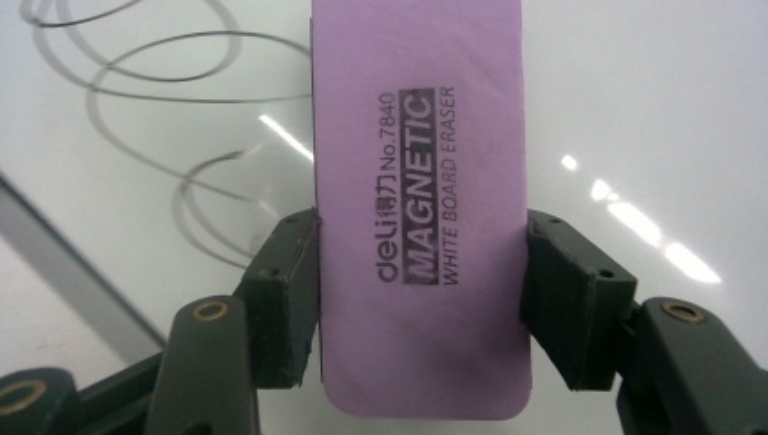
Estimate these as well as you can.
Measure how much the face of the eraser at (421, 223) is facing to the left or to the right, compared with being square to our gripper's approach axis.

3° to the left.

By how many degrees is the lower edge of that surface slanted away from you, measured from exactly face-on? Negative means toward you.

4

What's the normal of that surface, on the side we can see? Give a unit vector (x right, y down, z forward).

(-0.04, 0.05, -1.00)

